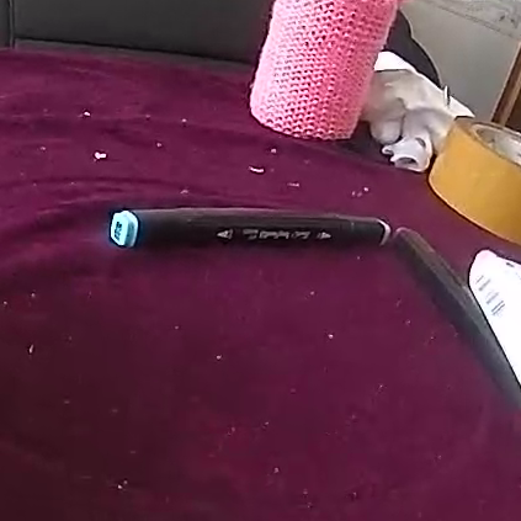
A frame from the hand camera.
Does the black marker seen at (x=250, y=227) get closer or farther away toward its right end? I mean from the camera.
Farther away
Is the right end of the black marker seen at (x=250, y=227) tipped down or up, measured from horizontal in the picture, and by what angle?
Down by 1°
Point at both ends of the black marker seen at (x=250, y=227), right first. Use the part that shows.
(x=389, y=234) and (x=109, y=229)
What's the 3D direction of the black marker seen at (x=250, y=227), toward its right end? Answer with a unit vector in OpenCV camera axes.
(0.79, -0.02, 0.62)
